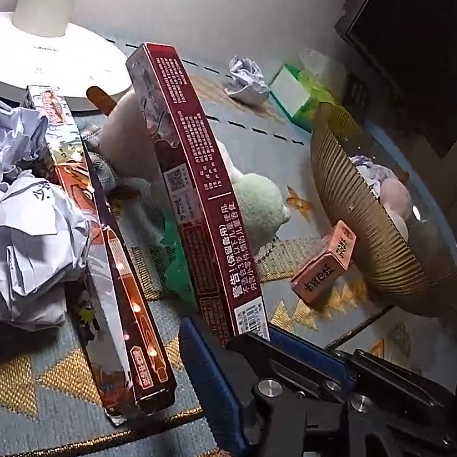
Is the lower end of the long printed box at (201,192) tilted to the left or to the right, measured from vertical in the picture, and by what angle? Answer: 17 deg to the right
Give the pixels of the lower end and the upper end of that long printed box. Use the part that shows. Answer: (238,347) and (146,43)
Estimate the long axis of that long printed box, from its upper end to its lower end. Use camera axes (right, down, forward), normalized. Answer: (0.27, 0.96, 0.03)
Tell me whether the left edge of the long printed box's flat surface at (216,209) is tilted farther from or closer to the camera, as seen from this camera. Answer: closer to the camera
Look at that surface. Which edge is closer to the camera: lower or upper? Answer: the lower edge
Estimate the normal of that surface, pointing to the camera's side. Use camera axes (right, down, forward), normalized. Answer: (0.61, -0.15, -0.78)
